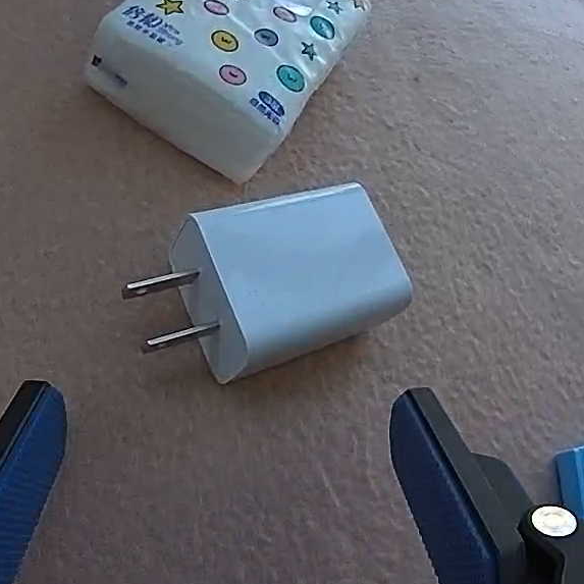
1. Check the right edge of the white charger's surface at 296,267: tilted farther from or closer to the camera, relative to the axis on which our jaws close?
farther
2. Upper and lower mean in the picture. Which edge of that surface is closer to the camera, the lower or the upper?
the lower edge
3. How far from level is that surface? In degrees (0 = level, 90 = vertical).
2°
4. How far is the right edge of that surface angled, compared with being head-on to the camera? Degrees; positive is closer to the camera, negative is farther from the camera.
-25
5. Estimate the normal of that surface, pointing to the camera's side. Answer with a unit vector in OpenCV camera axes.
(0.38, -0.41, -0.83)
